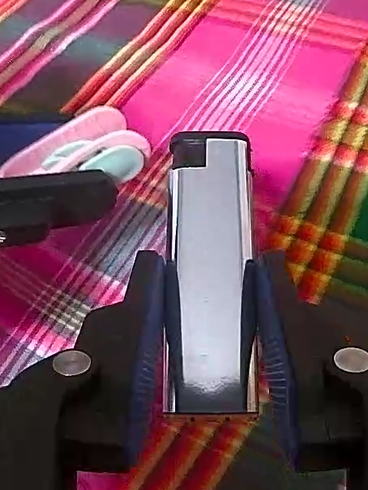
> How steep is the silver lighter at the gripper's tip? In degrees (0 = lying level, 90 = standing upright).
10 degrees.
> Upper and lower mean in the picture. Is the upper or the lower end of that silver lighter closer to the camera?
Lower.
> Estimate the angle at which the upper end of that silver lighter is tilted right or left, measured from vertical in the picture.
0 degrees.
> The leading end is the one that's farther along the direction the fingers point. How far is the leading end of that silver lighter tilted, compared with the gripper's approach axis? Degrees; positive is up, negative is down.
43
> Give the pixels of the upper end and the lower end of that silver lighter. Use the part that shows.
(209,131) and (211,416)
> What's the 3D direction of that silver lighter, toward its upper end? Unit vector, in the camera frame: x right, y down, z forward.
(0.02, -0.94, 0.34)
